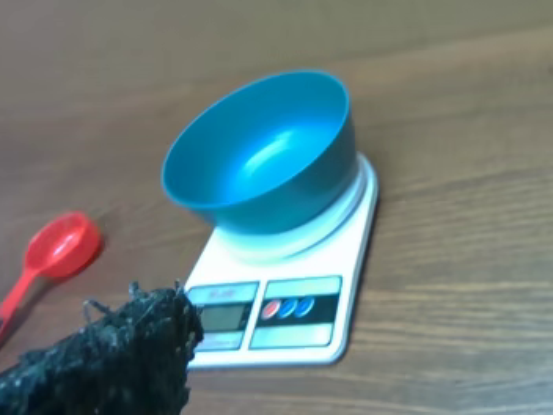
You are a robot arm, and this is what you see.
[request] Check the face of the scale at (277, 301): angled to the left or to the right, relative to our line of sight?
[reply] Left
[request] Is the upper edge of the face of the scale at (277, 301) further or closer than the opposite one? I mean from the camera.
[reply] Further
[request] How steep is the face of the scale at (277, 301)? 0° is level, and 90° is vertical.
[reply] 6°
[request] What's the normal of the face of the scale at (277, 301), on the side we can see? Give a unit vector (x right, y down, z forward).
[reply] [-0.46, -0.57, -0.67]
